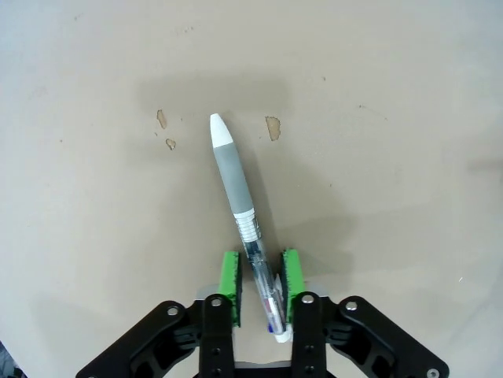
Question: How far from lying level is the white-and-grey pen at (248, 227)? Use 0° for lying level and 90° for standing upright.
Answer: 1 deg.

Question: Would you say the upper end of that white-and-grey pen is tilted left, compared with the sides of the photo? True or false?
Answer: True.

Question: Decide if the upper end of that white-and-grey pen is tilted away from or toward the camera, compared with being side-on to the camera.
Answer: Toward the camera.

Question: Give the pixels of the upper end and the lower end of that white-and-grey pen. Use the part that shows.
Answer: (214, 114) and (283, 341)

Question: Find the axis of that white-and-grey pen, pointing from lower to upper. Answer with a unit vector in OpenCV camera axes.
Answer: (-0.27, -0.94, -0.20)

